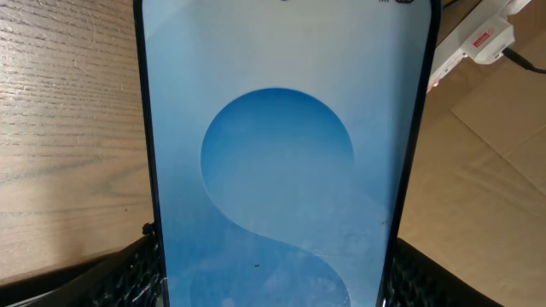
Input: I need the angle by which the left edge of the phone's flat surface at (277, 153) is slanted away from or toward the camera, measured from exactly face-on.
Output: 2° away from the camera
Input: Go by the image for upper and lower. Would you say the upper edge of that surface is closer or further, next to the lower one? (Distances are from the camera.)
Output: closer
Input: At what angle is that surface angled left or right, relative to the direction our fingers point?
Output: 2° left
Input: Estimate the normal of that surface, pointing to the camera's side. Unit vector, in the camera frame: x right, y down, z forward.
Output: [-0.05, 0.29, -0.95]
